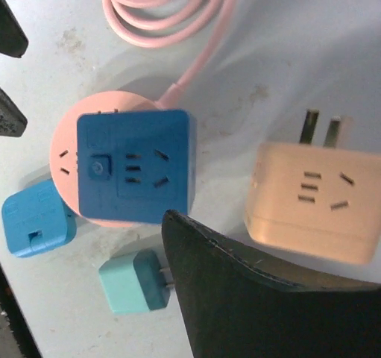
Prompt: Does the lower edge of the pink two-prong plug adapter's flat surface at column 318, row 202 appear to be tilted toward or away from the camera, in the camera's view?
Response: Away from the camera

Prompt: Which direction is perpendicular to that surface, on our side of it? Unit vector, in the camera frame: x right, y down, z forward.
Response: [-0.05, 0.12, -0.99]

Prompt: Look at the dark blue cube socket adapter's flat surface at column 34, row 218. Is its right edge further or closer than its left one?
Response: Closer

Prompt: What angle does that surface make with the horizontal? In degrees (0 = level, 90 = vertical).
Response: 17°

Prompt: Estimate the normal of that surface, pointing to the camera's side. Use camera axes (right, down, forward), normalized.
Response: [-0.14, -0.15, -0.98]

